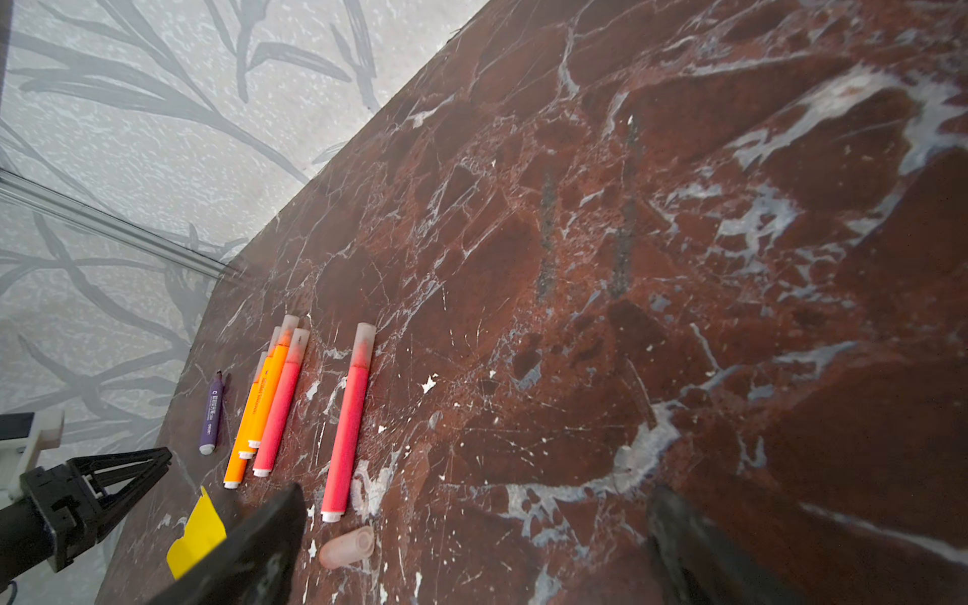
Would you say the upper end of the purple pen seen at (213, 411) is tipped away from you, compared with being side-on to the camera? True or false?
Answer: true
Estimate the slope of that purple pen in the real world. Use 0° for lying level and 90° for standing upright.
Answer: 0 deg
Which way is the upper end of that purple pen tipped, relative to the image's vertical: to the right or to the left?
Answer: right
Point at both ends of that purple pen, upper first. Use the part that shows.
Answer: (219, 371) and (206, 454)
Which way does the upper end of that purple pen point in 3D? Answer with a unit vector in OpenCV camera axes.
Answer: [-0.40, -0.64, 0.66]
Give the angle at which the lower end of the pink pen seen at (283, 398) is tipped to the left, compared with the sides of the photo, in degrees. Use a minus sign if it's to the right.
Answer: 16
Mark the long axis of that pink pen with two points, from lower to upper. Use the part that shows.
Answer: (261, 477) and (302, 328)
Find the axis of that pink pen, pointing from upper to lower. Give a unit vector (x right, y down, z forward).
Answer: [-0.06, 0.91, -0.42]
